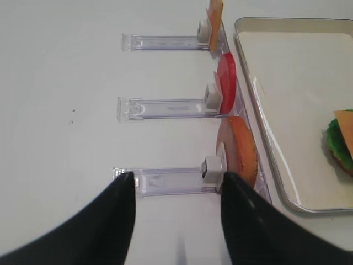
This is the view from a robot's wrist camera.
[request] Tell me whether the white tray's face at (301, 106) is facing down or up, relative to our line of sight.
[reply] Up
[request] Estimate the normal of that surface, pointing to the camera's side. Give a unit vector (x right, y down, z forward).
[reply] x=0.02, y=-0.54, z=-0.84
